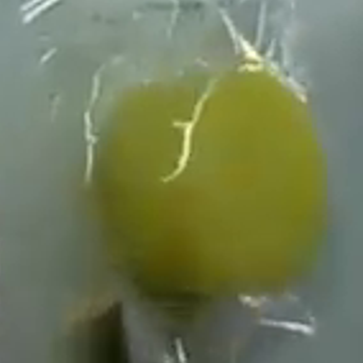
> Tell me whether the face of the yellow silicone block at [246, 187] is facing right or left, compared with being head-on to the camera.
Right.
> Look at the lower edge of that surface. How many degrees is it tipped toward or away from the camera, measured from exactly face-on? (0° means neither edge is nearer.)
Away from the camera by 5 deg.
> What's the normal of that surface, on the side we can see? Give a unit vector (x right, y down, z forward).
x=0.61, y=0.07, z=-0.79
